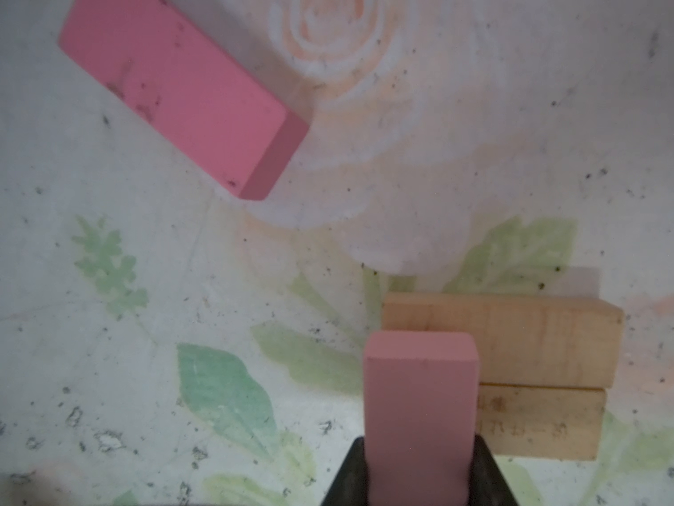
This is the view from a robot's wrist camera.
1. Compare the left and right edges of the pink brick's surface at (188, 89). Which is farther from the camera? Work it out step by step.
Normal (right, down, forward): [-0.30, 0.10, -0.95]
Result: the left edge
